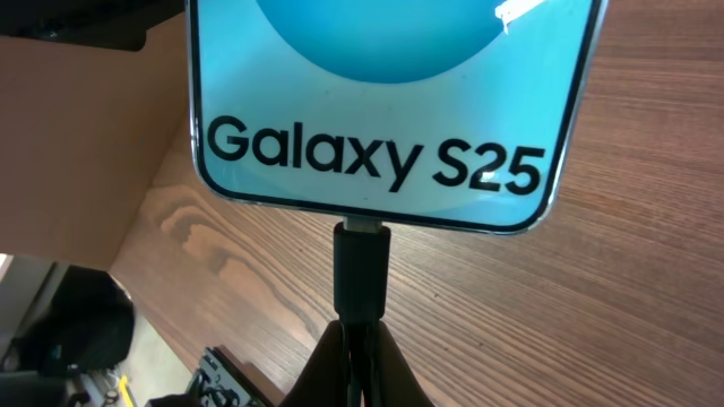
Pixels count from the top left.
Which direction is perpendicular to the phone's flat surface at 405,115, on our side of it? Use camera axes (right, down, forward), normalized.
x=-0.07, y=0.27, z=-0.96

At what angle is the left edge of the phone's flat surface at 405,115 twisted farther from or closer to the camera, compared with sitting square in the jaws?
4 degrees farther.

